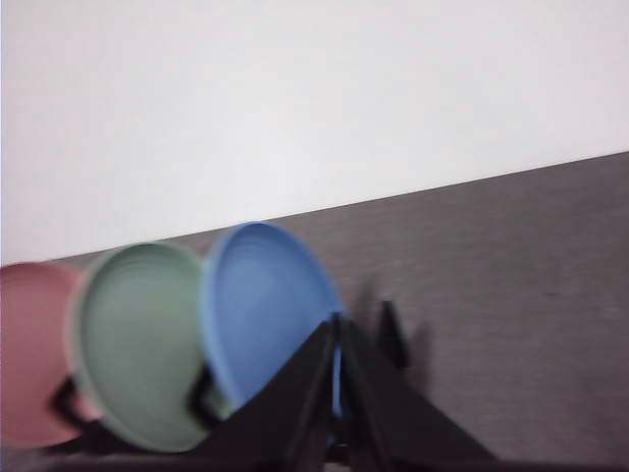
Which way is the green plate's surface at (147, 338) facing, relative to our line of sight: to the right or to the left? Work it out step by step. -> Normal (right, down, forward): x=0.81, y=-0.34, z=-0.48
Result: right
